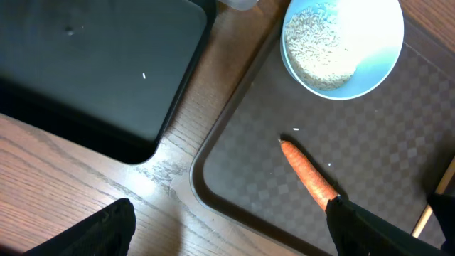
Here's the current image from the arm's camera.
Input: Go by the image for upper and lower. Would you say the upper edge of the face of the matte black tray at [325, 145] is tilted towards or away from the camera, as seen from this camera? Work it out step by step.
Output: Normal (right, down, forward): x=0.07, y=0.17, z=-0.98
Result: Towards.
